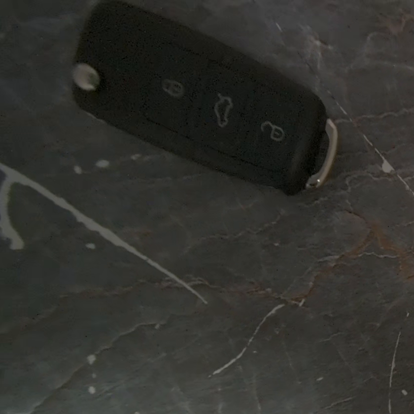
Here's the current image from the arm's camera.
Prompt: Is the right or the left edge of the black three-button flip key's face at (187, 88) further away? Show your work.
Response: Normal (right, down, forward): [-0.50, -0.12, -0.86]
Result: Left

